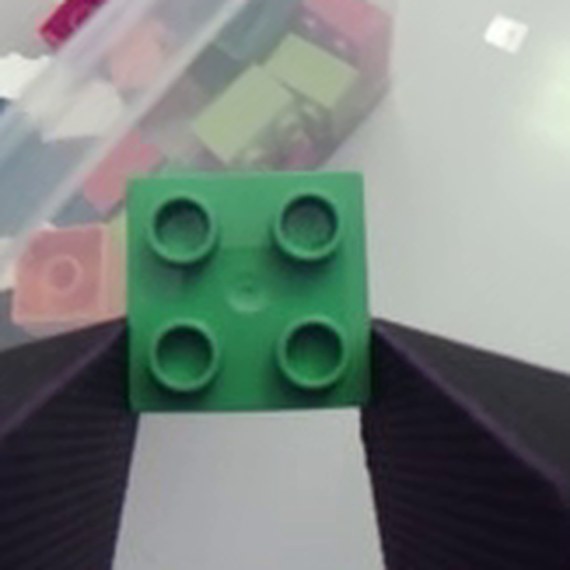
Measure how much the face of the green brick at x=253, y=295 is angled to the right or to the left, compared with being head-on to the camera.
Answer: 0 deg
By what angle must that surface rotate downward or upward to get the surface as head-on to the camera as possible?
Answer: Turn it down by 10 deg
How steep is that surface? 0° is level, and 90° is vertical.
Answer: 13 deg
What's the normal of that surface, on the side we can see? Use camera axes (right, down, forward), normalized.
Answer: [0.04, -0.18, -0.98]
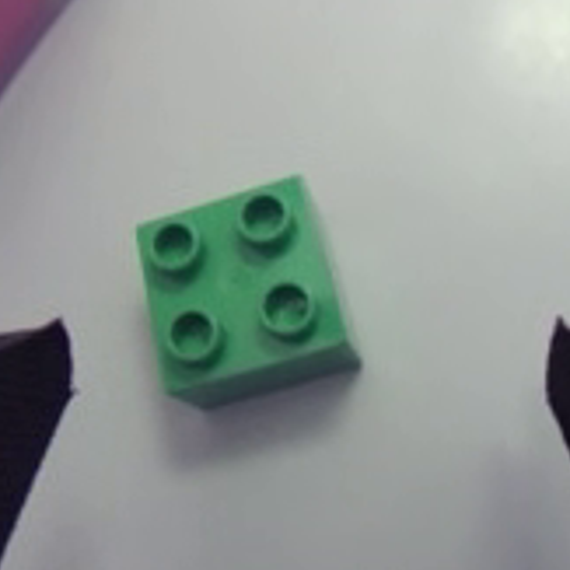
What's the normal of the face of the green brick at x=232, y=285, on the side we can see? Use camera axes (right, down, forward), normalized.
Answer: [-0.17, -0.24, -0.96]
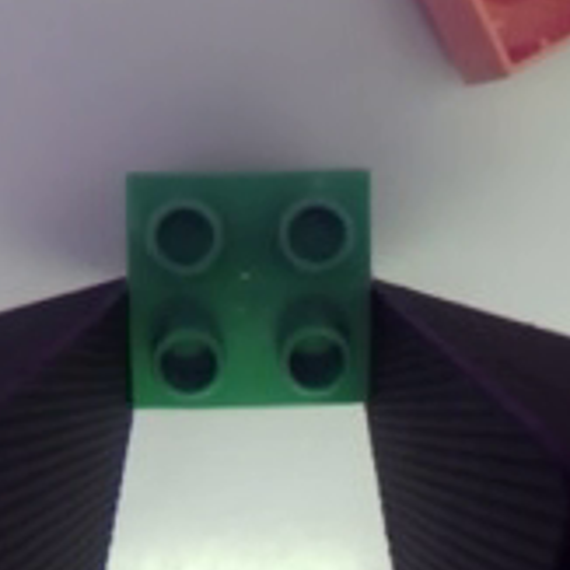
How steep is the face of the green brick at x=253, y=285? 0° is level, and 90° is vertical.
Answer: 6 deg
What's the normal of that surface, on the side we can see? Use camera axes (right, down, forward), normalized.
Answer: [0.01, 0.15, -0.99]
